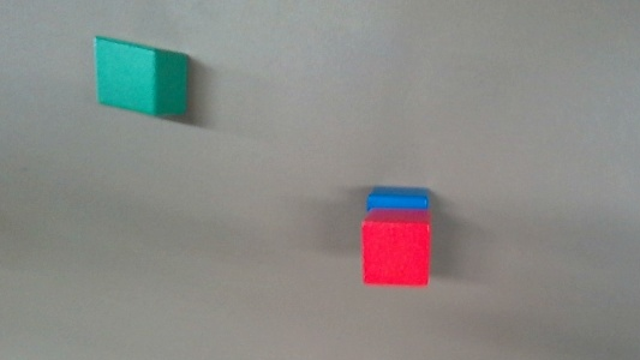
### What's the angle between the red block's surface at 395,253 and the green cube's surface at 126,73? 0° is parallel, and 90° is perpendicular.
2 deg

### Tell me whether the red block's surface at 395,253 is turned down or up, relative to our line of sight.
down

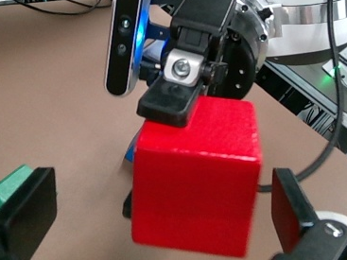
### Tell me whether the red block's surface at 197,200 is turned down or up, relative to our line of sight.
down

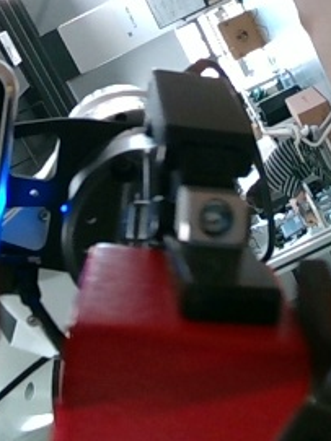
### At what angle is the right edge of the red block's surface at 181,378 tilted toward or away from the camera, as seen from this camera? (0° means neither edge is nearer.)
toward by 2 deg

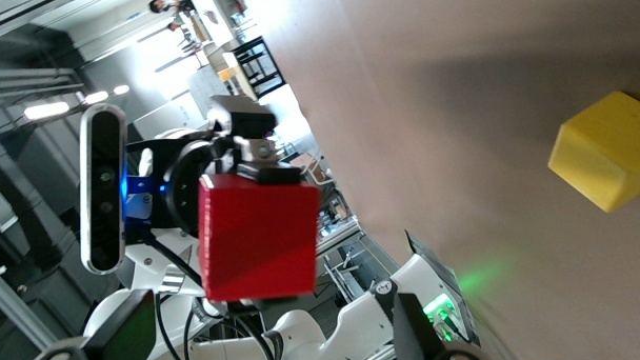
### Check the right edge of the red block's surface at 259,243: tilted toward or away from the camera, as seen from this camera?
away

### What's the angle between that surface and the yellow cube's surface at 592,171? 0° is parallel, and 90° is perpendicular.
87 deg

